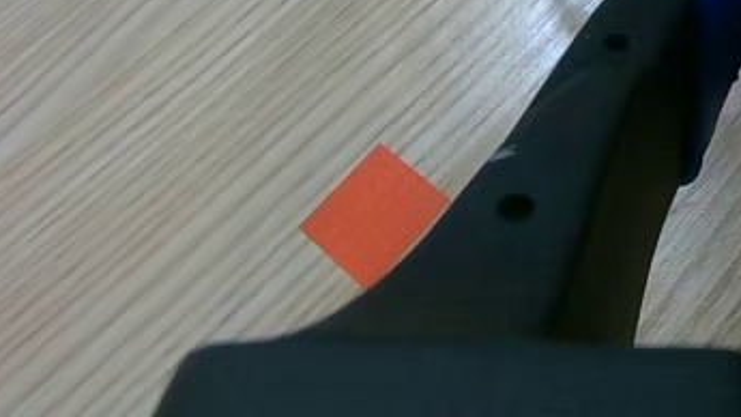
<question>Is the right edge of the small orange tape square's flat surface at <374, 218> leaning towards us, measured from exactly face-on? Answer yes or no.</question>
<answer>Yes</answer>
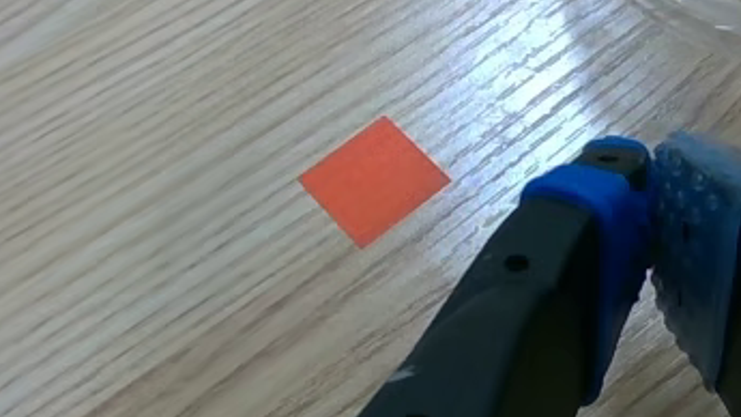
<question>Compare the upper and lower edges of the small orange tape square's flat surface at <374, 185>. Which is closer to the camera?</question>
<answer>Lower</answer>
